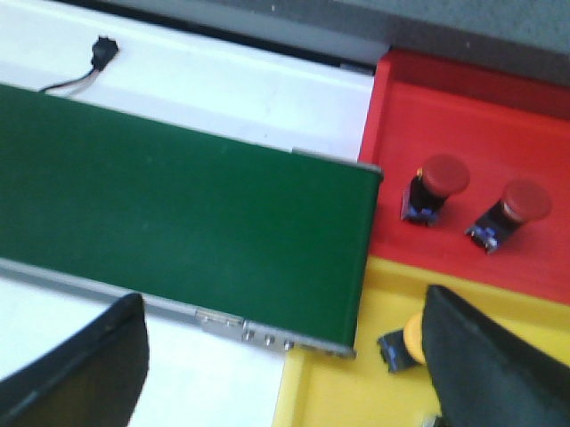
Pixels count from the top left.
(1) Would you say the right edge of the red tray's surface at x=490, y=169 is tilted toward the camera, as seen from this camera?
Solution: Nope
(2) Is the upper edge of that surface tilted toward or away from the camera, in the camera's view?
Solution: Away
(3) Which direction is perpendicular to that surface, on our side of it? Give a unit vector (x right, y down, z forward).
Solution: x=0.08, y=-0.45, z=-0.89
